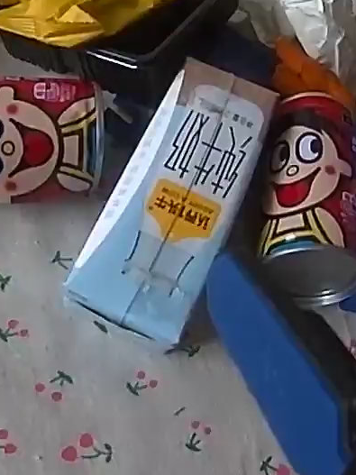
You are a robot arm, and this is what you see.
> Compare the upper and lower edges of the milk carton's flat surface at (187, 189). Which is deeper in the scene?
upper
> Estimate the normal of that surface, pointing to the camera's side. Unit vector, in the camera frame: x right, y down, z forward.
x=0.20, y=-0.32, z=-0.92
